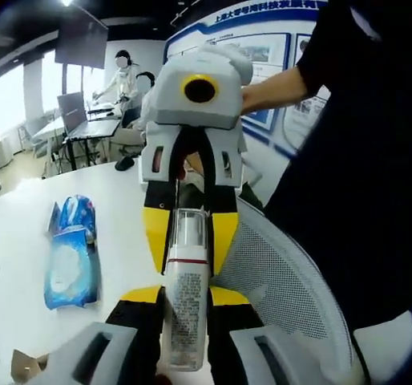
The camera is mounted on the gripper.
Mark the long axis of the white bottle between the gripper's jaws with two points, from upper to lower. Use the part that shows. (190, 209) and (184, 370)
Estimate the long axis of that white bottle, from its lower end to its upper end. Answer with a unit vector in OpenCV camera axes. [-0.03, -0.79, 0.61]
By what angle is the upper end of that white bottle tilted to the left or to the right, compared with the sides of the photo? right by 2°
